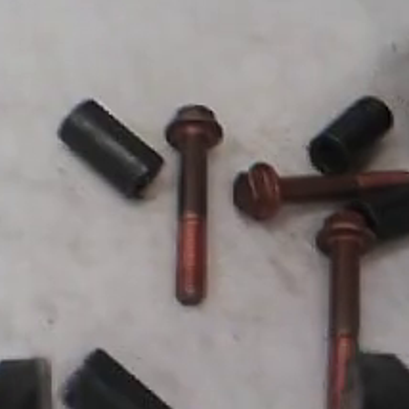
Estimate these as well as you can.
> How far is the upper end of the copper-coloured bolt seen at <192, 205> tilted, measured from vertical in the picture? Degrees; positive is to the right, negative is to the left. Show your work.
Ends: upper <194, 106>; lower <191, 304>
Result: 1
